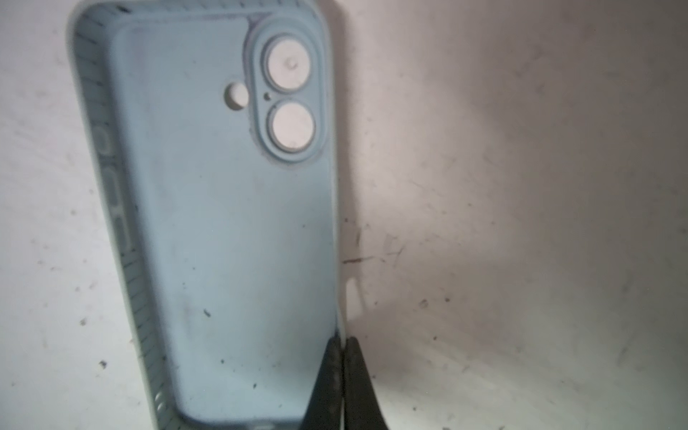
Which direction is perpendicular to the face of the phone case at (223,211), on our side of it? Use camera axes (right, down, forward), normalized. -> [0.01, 0.21, -0.98]
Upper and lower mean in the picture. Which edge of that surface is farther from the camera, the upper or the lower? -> Lower.
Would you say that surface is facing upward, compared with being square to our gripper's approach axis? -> Yep.
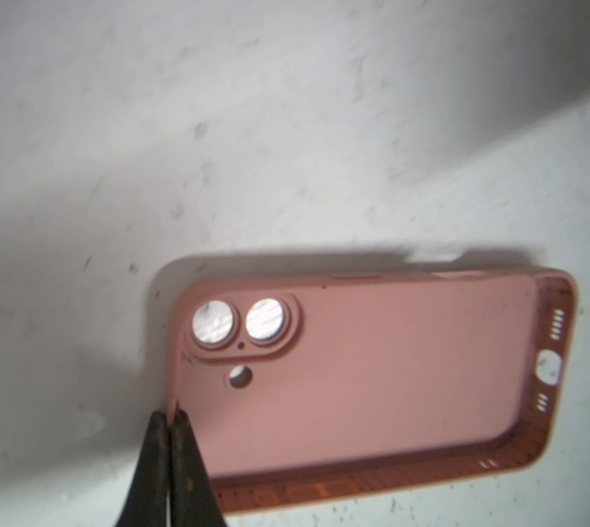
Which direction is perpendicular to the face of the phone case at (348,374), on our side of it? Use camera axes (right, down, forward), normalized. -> [0.51, 0.22, -0.83]
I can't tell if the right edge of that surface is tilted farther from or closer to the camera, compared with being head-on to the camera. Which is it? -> Farther.
